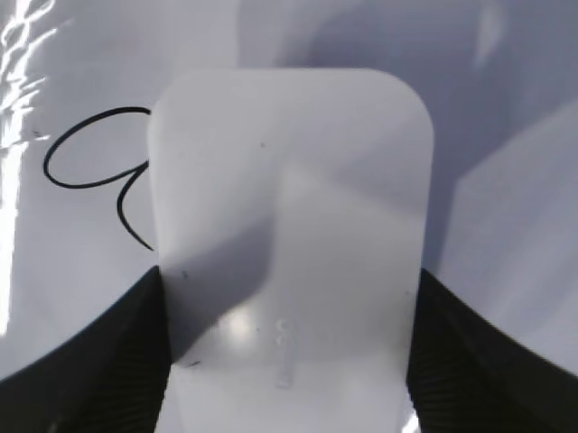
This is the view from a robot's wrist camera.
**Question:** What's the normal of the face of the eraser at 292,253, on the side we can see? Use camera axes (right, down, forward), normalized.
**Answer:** [-0.03, 0.33, -0.94]

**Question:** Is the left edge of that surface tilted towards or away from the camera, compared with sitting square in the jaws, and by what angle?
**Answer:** 3 degrees away from the camera.

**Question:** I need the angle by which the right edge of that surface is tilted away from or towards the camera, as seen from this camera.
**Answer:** 2 degrees towards the camera.

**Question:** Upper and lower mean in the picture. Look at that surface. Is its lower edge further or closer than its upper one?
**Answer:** Further.

